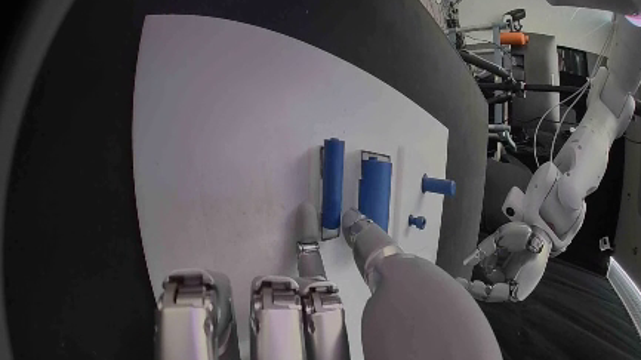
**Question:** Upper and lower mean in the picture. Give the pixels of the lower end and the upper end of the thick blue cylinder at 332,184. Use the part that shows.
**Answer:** 330,229 and 334,138

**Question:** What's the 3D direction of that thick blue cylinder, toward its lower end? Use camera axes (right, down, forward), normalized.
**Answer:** (-0.03, 0.99, 0.16)

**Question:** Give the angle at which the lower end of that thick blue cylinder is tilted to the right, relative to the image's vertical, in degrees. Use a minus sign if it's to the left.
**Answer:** -2

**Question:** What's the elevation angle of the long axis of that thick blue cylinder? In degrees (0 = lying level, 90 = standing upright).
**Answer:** 9°

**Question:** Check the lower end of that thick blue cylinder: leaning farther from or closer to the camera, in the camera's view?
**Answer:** farther

